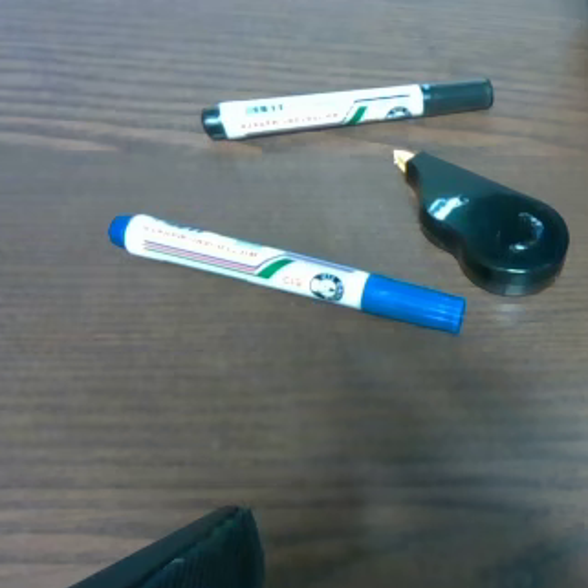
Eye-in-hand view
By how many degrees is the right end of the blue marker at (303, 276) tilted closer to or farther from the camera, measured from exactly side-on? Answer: 21 degrees closer
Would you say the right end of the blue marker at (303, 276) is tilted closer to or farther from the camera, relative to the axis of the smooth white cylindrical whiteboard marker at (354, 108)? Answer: closer
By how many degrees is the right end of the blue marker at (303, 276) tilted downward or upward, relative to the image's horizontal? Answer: 14 degrees down
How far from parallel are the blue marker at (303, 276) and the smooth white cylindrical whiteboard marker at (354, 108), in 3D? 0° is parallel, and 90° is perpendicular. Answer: 32 degrees
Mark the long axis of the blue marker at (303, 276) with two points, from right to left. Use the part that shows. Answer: (463, 316) and (109, 228)
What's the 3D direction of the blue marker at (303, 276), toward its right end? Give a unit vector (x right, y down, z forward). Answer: [0.91, 0.23, -0.35]
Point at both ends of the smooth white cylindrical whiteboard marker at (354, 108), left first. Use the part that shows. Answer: (201, 123) and (492, 94)
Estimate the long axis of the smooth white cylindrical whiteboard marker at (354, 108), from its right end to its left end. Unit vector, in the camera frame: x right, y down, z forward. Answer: [-0.98, 0.21, 0.03]
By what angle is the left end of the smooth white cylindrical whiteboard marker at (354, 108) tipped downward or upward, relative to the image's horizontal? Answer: 6 degrees down
